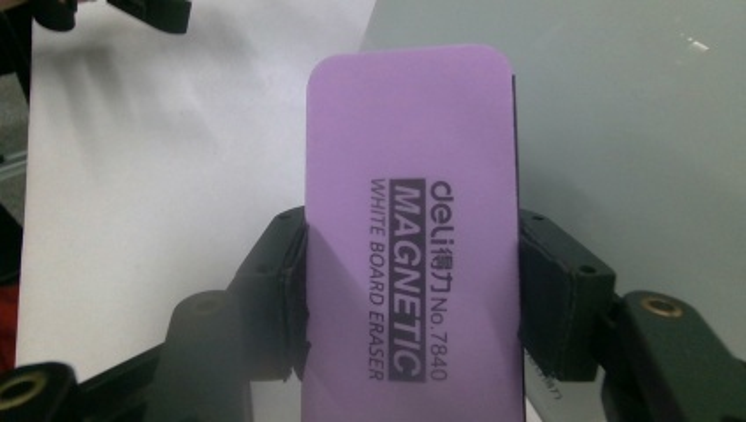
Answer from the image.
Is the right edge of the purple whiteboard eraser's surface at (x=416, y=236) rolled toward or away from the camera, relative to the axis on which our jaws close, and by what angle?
9 degrees toward.
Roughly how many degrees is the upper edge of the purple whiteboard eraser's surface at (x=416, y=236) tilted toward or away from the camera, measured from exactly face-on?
3 degrees away.
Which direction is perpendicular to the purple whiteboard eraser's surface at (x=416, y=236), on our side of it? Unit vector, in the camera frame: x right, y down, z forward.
(-0.15, -0.11, -0.98)
